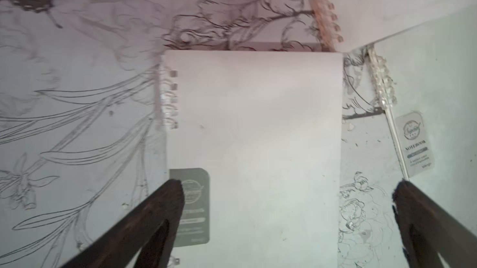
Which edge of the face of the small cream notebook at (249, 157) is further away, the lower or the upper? lower
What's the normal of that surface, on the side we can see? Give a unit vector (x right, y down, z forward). (-0.04, 0.28, -0.96)
